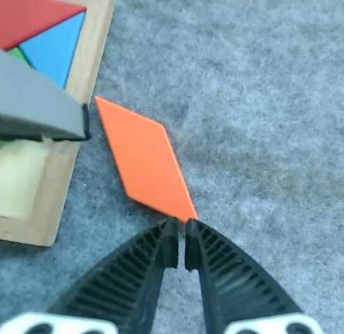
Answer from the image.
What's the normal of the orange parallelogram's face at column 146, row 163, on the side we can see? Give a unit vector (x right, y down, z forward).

[0.00, -0.13, -0.99]

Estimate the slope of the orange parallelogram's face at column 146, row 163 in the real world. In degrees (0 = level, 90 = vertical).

4 deg

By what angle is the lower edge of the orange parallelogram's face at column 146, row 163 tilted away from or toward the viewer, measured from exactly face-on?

toward the viewer by 8 deg

